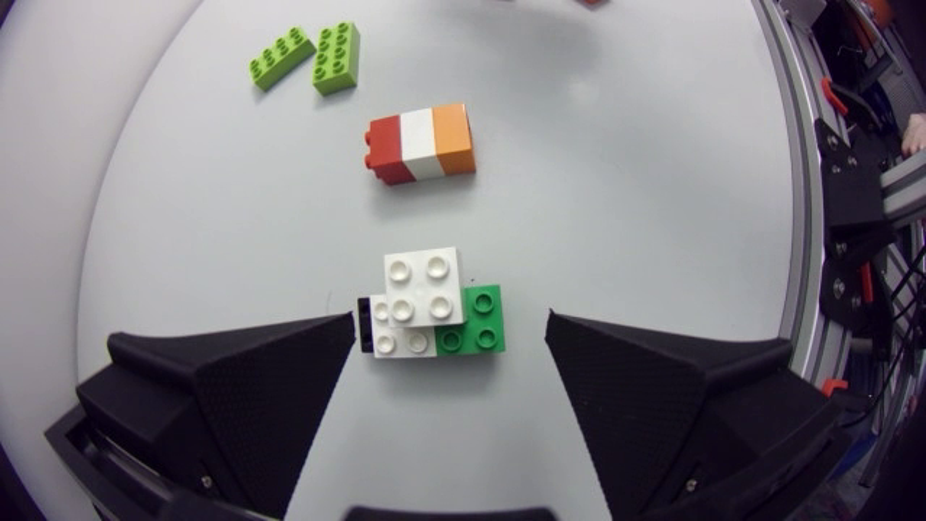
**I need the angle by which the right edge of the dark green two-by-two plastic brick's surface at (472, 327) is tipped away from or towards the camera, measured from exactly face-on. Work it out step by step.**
Normal (right, down, forward): [-0.08, -0.16, -0.98]
Result: towards by 3 degrees

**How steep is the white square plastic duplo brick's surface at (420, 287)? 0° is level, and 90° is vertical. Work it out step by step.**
Normal (right, down, forward): [-0.11, -0.15, -0.98]
Up: [-0.13, -0.12, -0.98]
Result: 2 degrees

